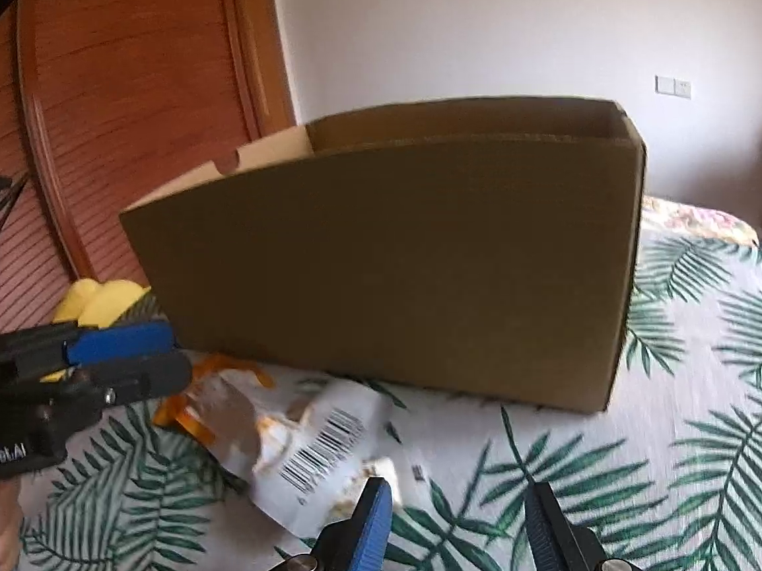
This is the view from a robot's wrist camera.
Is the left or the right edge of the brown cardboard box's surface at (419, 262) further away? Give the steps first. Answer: Normal (right, down, forward): (-0.42, 0.54, -0.73)
Result: left
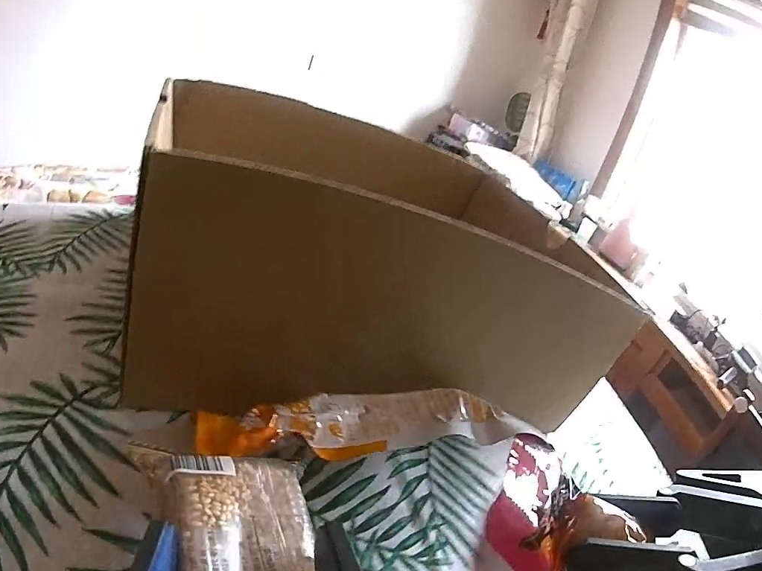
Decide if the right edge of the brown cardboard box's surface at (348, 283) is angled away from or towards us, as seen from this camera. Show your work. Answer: Normal (right, down, forward): (0.33, 0.58, -0.75)
Result: away
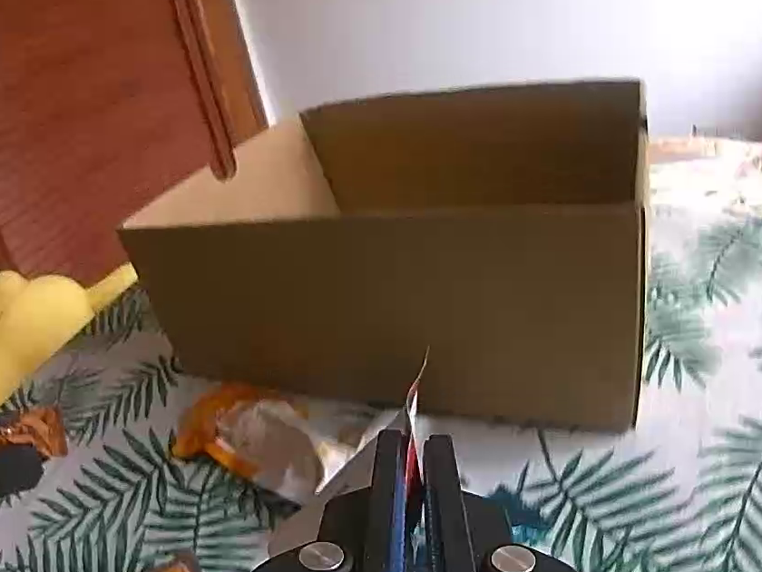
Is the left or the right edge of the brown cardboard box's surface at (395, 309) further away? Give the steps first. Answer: Normal (right, down, forward): (-0.38, 0.58, -0.72)
Result: left
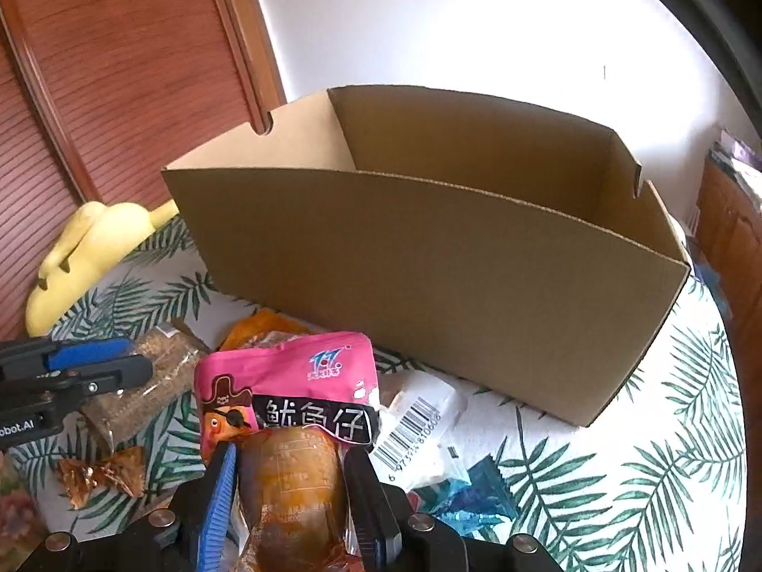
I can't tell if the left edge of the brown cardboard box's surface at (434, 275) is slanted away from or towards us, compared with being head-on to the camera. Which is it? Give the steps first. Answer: Normal (right, down, forward): (-0.42, 0.63, -0.65)
Result: away
